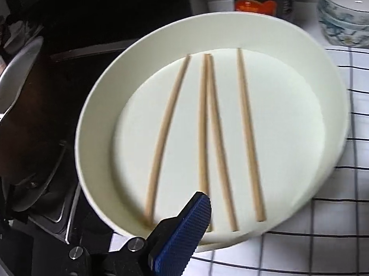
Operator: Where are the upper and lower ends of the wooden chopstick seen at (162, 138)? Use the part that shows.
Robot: (188, 54) and (148, 225)
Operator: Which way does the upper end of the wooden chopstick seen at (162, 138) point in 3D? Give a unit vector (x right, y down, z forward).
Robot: x=0.18, y=-0.86, z=0.47
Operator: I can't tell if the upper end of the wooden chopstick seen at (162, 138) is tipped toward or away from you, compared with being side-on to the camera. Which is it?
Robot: Away from me.
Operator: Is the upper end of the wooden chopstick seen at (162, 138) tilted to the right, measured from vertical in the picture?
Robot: Yes.
